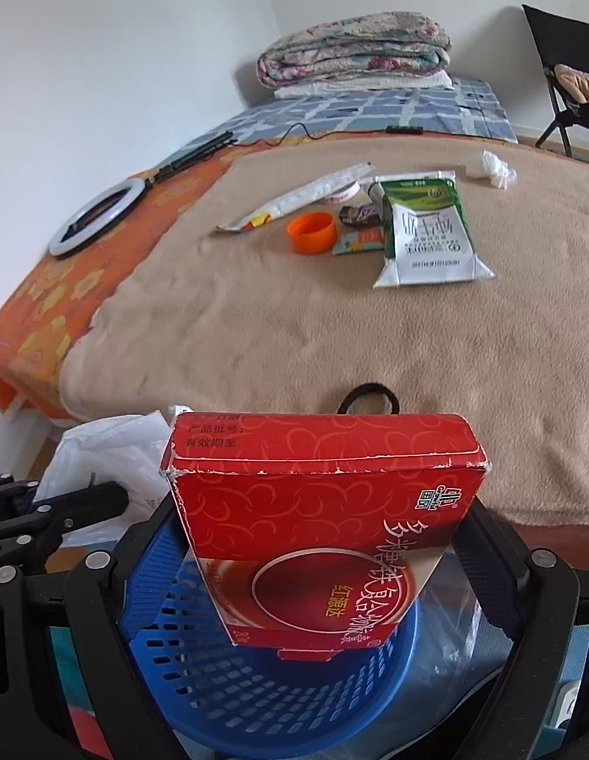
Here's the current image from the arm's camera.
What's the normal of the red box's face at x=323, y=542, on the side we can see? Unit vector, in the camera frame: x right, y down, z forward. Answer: [-0.01, 0.45, -0.89]
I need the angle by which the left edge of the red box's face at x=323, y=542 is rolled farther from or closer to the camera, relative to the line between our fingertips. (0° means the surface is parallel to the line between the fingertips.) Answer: closer by 3 degrees
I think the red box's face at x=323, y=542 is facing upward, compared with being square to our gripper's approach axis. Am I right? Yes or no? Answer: no
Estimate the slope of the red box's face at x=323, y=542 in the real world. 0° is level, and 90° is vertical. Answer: 62 degrees
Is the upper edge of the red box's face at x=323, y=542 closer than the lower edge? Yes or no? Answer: yes
